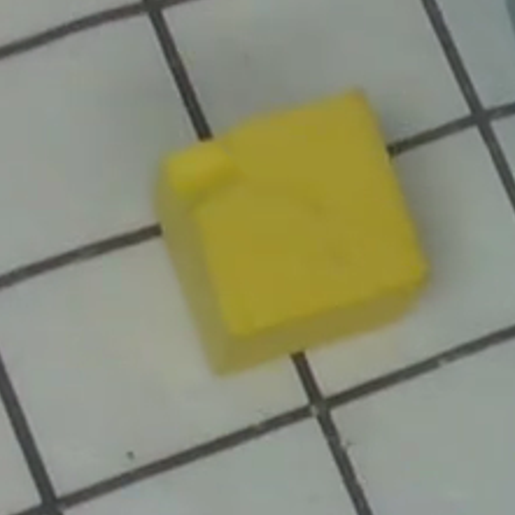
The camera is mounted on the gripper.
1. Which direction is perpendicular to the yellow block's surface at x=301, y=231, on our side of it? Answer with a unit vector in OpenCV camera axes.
x=0.09, y=-0.28, z=-0.96
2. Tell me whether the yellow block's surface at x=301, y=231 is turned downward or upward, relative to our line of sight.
up
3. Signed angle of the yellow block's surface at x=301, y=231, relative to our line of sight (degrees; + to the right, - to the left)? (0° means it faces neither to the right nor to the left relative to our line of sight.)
7
